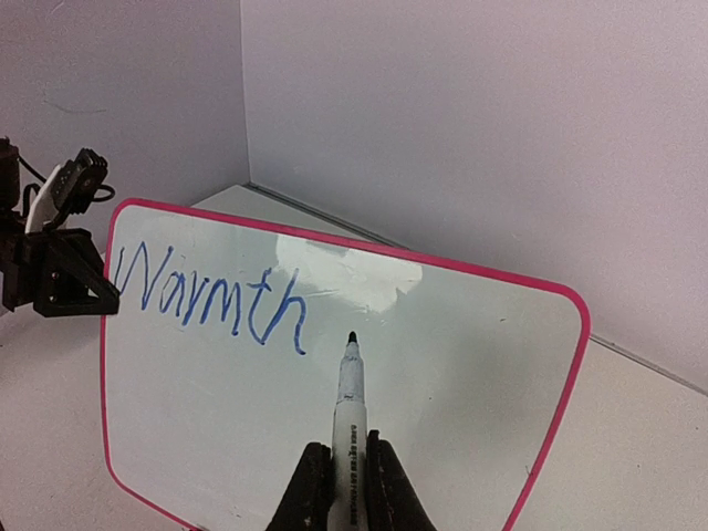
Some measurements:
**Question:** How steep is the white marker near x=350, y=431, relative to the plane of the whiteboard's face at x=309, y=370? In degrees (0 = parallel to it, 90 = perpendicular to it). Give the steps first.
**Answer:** Ends: upper x=351, y=332; lower x=349, y=530
Axis, lower to upper (right, down, forward): (0.00, -0.33, 0.95)
Other normal: (-0.22, 0.06, -0.97)
Result: 70 deg

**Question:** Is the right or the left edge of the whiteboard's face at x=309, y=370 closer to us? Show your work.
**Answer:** Normal (right, down, forward): (-0.22, 0.06, -0.97)
Result: right

